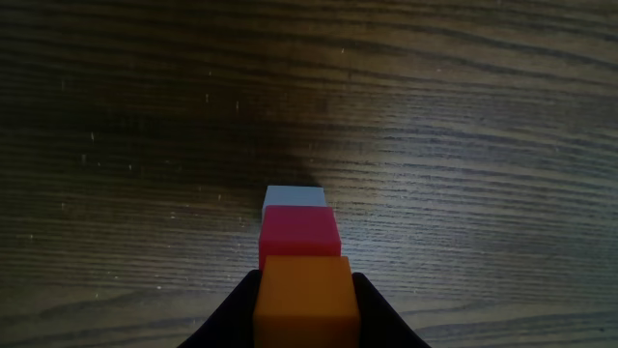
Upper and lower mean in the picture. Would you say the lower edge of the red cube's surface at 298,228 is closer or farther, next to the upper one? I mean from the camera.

Closer

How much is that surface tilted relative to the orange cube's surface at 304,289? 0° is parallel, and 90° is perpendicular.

4°

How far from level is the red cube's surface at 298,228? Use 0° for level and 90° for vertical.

83°

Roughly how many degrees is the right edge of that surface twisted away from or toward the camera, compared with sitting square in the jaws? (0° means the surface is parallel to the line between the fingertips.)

Away by 2°

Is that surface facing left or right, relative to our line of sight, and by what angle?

Right by 1°

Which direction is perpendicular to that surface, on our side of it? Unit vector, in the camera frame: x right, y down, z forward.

[0.03, -0.92, -0.40]

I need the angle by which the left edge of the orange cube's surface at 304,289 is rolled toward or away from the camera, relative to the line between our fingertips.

Toward by 2°

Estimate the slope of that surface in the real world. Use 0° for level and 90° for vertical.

79°

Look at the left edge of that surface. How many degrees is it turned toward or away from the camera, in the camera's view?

Toward by 1°

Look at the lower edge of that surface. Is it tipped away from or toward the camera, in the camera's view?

Toward

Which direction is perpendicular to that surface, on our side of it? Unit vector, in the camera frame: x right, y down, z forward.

[0.02, -0.89, -0.46]

